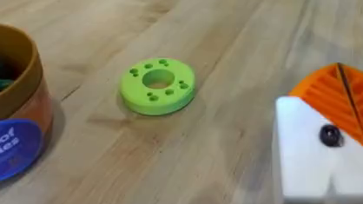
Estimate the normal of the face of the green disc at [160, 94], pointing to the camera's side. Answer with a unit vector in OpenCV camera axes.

x=-0.05, y=-0.71, z=-0.71

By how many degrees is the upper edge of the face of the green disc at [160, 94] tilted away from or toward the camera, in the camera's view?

Away by 47°

